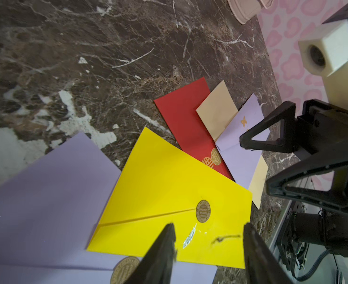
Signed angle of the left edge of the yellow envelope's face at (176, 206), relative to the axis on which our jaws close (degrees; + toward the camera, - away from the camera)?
45
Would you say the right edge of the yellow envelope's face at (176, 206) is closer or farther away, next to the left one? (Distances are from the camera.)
farther away
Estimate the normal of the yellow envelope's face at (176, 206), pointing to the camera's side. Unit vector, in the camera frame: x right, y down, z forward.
[0.53, -0.19, -0.82]
